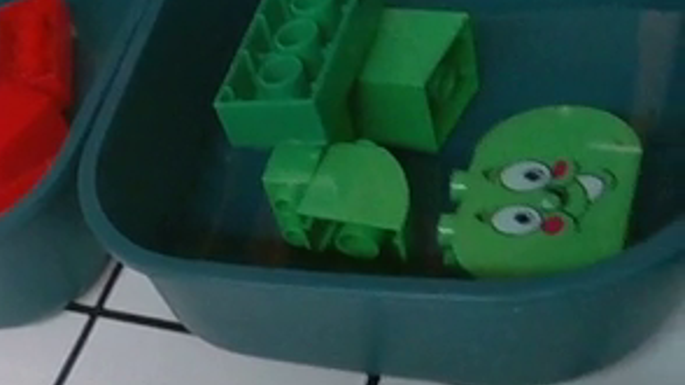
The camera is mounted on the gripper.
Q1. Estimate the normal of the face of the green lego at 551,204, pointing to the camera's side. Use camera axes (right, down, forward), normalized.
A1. x=-0.20, y=-0.63, z=-0.75

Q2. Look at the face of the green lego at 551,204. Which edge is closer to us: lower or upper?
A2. lower

